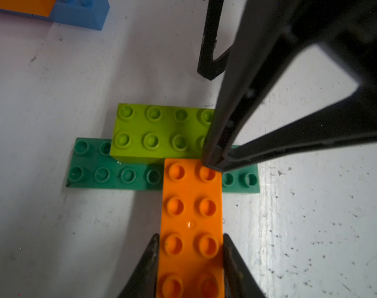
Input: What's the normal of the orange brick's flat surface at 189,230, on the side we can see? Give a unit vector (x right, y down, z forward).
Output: (0.04, -0.31, -0.95)
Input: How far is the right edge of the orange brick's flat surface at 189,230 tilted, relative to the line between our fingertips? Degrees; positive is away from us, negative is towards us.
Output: 3
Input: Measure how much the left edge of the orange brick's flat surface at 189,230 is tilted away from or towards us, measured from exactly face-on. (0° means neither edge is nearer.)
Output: 3 degrees towards
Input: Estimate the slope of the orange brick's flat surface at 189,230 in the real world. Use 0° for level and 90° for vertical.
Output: 3 degrees
